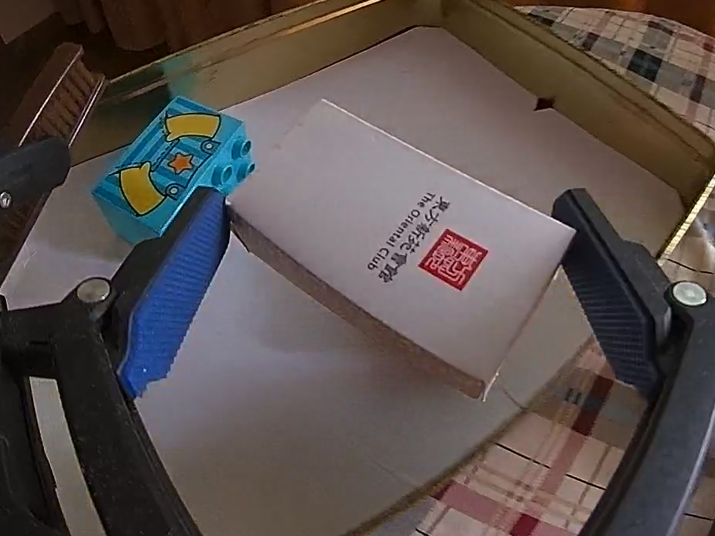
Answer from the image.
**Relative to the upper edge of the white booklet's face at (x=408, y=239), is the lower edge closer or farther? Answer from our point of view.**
Closer

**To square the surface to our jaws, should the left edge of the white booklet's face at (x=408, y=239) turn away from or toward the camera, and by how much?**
Turn it toward the camera by 7°

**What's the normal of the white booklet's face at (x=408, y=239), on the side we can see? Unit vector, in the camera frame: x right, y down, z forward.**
(-0.16, -0.33, -0.93)

